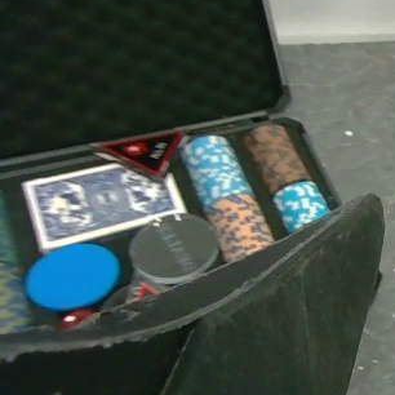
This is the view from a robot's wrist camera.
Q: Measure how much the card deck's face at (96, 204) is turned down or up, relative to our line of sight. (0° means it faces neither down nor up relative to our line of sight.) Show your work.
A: Normal (right, down, forward): (-0.06, -0.55, -0.84)
Result: up by 33 degrees
